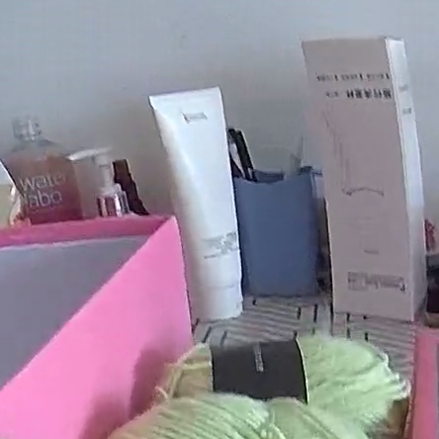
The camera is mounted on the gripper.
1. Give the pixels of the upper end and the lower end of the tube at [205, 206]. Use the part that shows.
[183, 91] and [220, 322]
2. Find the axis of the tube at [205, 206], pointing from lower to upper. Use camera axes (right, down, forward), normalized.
[-0.12, -0.98, -0.14]
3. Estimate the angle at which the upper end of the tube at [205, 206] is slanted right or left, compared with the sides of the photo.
9° left
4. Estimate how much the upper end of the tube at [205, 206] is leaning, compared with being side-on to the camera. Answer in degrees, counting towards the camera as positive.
7
